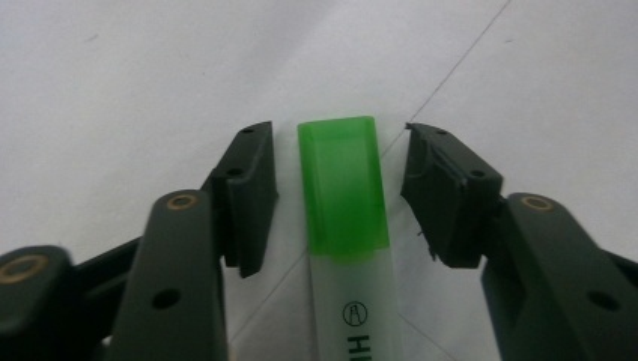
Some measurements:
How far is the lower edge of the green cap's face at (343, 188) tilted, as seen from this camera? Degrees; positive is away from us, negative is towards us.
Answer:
-2
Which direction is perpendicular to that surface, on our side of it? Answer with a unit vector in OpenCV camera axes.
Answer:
x=0.01, y=-0.05, z=-1.00
